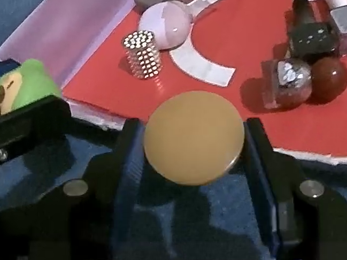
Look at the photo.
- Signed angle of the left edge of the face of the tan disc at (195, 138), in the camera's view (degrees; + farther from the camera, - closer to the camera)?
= 12
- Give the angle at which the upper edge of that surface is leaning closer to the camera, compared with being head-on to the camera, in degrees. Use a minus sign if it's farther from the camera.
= -21
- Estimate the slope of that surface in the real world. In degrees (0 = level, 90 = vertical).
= 11 degrees
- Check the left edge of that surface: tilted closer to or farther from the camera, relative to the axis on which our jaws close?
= farther from the camera
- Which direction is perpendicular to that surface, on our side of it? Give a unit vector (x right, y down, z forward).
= [-0.25, -0.38, -0.89]
